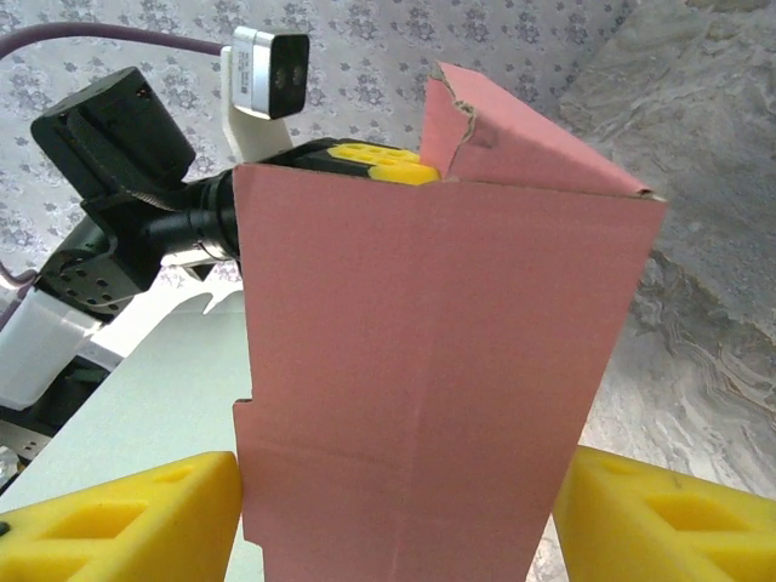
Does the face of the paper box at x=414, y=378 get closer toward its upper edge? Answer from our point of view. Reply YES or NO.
YES
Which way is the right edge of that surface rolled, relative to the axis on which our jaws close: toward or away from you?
Toward
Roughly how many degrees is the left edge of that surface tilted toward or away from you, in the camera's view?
Away by 8 deg
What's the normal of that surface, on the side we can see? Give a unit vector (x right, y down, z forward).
(-0.17, 0.37, -0.91)
